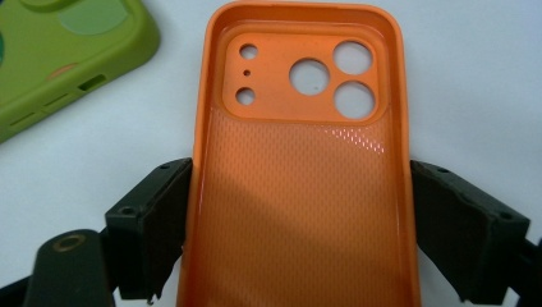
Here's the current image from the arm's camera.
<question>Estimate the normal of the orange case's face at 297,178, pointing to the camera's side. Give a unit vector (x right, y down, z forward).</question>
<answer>x=-0.02, y=-0.23, z=-0.97</answer>
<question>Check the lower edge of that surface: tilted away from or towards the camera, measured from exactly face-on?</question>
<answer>towards</answer>
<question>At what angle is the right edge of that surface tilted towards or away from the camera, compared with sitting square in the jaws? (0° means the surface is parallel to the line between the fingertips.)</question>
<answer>2° towards</answer>
